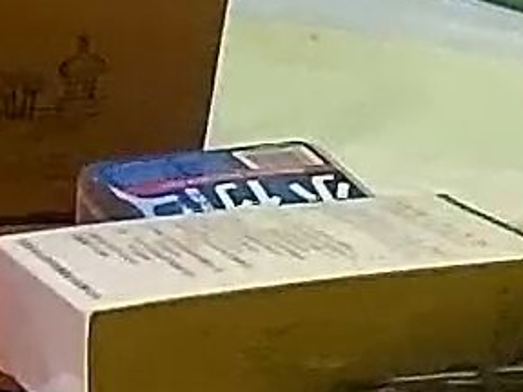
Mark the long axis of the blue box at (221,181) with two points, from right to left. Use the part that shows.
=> (367,171) and (74,195)
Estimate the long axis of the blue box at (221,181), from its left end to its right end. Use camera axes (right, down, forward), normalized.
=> [0.90, -0.08, 0.42]
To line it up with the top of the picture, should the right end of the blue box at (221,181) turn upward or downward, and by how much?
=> turn it 5 deg down
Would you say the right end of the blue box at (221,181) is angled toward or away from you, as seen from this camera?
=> away
